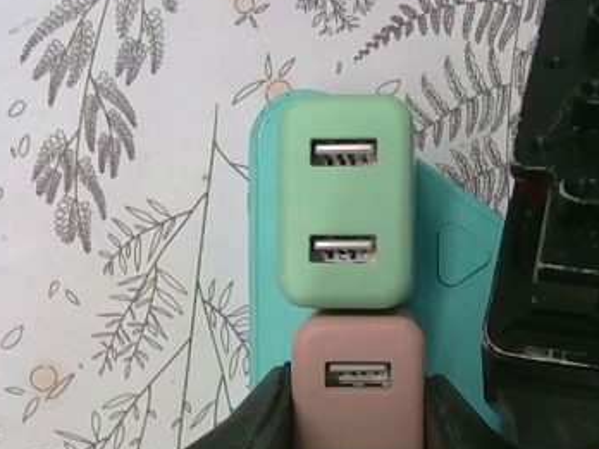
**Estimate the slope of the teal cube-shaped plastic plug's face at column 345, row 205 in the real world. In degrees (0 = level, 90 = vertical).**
12 deg

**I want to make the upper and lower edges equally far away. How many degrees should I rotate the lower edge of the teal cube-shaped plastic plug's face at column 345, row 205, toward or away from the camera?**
turn it 5 deg away from the camera

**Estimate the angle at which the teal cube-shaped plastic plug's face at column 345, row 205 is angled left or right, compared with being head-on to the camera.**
4 deg left

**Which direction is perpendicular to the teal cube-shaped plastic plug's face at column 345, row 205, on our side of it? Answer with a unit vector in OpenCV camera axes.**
(-0.14, -0.06, -0.99)

